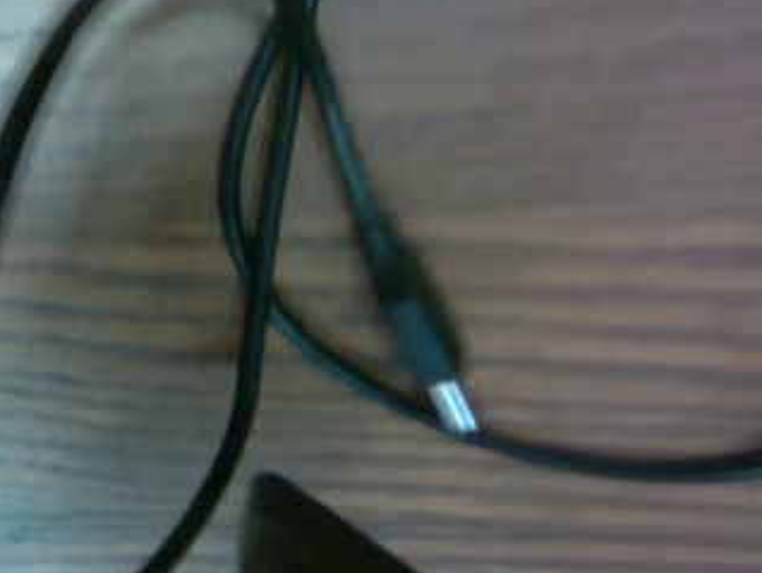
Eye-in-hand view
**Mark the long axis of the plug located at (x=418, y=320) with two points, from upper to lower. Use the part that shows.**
(x=372, y=213) and (x=467, y=435)

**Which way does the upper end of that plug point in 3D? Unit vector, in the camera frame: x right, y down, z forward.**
[-0.34, -0.90, -0.29]

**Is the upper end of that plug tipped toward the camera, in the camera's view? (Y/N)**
Y

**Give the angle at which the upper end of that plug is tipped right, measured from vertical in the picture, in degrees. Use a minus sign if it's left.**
-23

